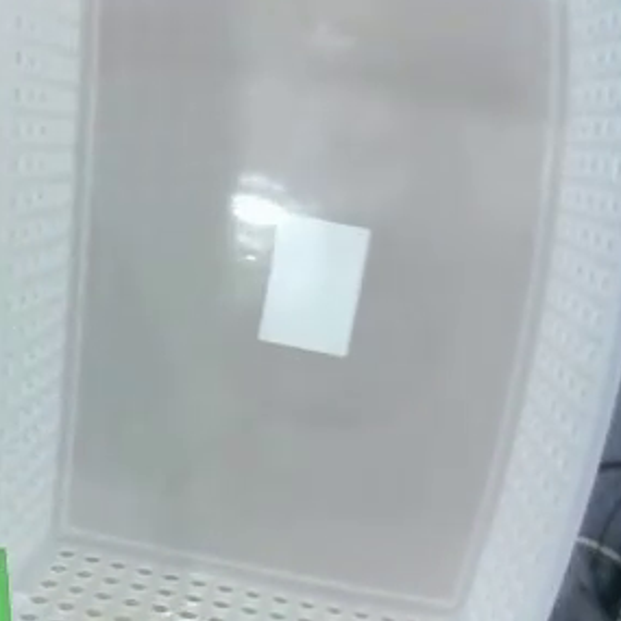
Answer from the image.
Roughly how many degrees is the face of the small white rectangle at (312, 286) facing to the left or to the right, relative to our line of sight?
0 degrees
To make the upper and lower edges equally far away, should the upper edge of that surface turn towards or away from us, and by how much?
turn it 10 degrees away from us
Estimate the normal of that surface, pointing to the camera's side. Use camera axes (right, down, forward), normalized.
(0.00, 0.20, -0.98)
